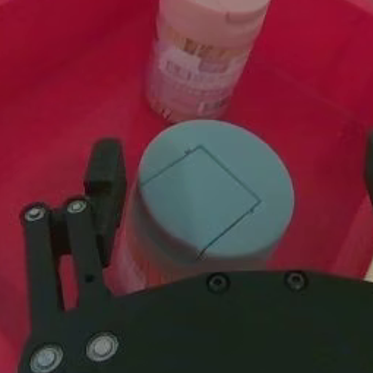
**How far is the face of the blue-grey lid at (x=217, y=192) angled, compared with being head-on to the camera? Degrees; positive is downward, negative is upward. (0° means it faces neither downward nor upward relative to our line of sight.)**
-32

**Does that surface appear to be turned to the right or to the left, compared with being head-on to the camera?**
Right

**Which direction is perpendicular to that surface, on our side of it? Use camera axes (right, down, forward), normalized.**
(0.16, -0.52, -0.84)

